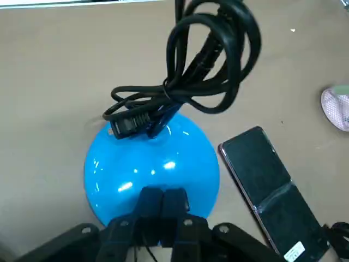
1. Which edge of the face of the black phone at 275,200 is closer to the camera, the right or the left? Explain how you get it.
Normal (right, down, forward): [0.30, -0.36, -0.89]
Result: Left
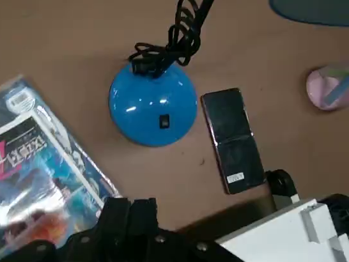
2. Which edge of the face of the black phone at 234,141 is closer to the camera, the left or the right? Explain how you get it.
Normal (right, down, forward): [0.33, -0.15, -0.93]
Result: Left
